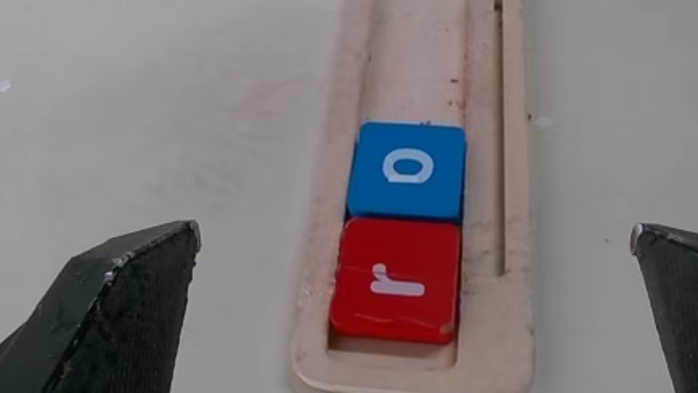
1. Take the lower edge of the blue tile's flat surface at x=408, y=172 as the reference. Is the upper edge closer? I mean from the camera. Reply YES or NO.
NO
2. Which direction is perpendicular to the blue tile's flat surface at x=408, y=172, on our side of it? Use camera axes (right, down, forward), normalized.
[-0.12, -0.50, -0.85]
